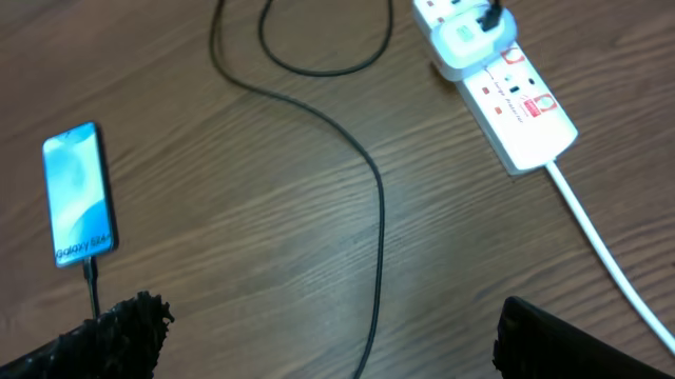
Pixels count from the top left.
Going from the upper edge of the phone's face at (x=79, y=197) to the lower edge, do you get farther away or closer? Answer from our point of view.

closer

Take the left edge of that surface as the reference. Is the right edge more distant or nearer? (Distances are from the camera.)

nearer

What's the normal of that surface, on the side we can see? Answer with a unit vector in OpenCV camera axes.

x=-0.17, y=-0.19, z=-0.97

